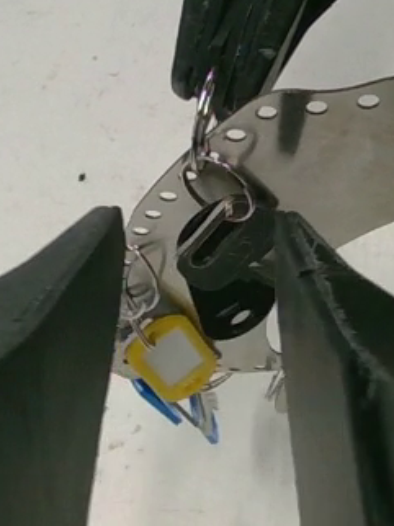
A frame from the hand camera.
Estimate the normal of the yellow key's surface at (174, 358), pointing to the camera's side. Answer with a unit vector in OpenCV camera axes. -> (-0.13, 0.61, -0.78)
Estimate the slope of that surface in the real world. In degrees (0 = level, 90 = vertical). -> 67°
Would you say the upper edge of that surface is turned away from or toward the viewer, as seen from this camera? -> toward the viewer
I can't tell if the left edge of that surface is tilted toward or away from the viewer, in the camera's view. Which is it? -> away from the viewer
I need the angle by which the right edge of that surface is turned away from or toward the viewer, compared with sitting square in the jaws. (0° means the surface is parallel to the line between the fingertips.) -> 5° toward the viewer
